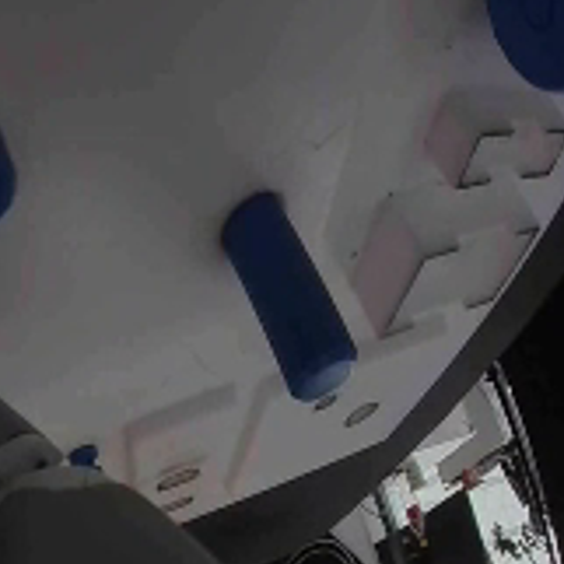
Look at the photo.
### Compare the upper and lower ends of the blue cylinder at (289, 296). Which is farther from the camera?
the upper end

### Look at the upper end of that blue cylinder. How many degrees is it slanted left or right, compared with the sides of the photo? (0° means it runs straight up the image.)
left by 27 degrees

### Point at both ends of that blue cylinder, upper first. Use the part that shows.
(238, 205) and (334, 390)

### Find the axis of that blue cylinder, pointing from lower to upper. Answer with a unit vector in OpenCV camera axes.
x=-0.49, y=-0.74, z=0.46

